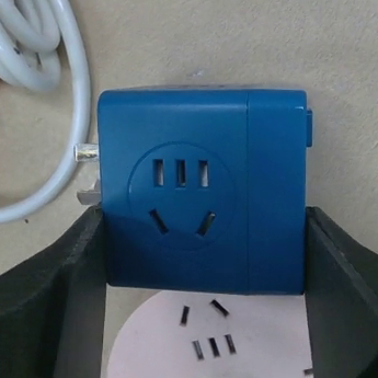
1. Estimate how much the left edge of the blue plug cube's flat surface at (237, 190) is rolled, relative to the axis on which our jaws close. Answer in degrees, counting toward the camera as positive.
-6
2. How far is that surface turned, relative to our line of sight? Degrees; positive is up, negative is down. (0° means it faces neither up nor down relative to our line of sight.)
-11
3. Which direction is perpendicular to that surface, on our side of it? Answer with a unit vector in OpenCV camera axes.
(-0.16, 0.18, -0.97)
